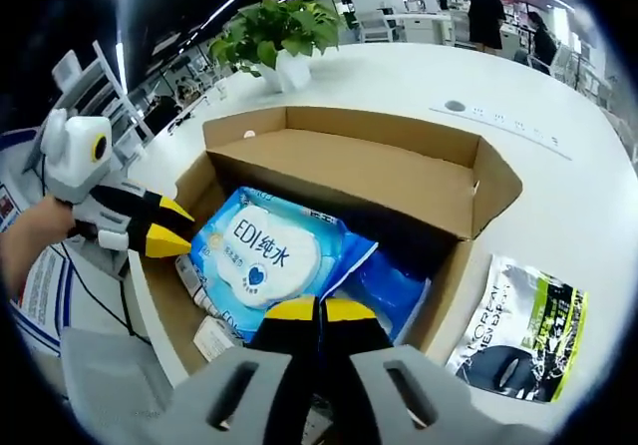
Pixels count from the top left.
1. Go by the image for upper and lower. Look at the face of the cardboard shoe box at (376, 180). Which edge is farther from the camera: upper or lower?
upper
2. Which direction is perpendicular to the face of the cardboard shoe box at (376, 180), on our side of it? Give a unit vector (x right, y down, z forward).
x=0.00, y=-0.82, z=-0.57
